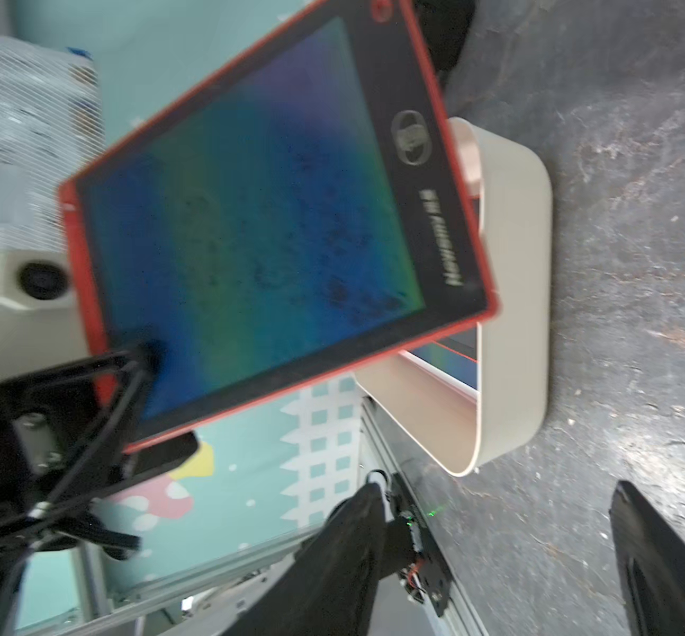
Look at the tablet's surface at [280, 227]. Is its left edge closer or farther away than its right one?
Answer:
farther away
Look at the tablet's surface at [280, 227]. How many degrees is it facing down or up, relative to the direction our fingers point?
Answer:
up by 24 deg
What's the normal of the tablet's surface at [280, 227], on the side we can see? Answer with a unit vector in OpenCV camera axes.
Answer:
x=-0.65, y=0.07, z=-0.75
